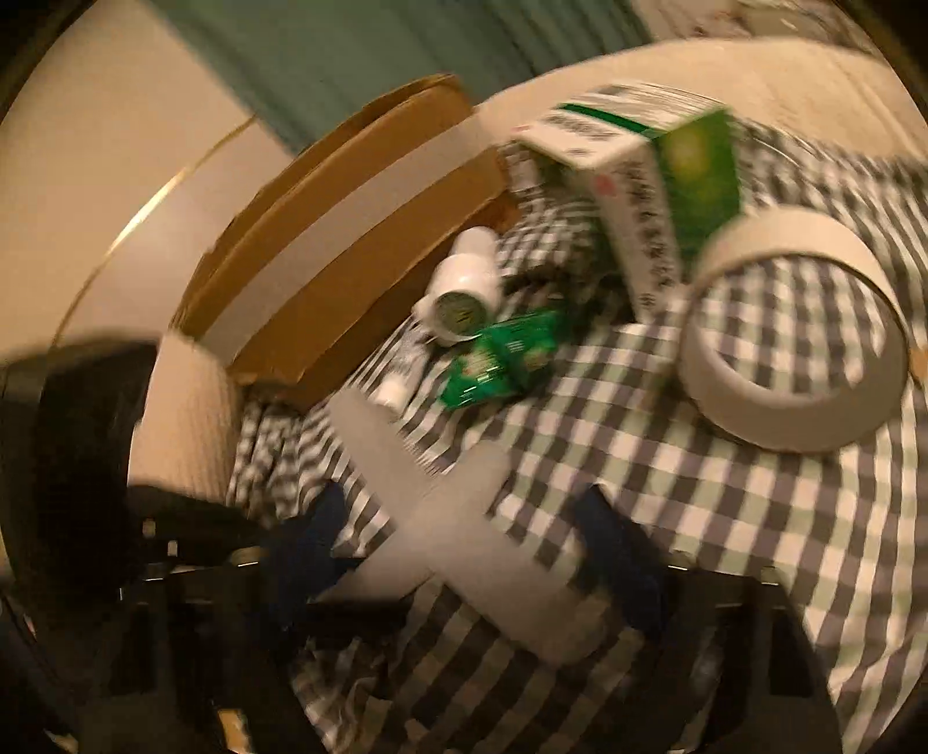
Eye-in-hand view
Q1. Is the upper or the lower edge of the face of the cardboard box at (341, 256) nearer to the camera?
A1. upper

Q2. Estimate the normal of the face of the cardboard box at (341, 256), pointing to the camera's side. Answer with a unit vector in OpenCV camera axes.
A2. [0.50, 0.51, -0.70]

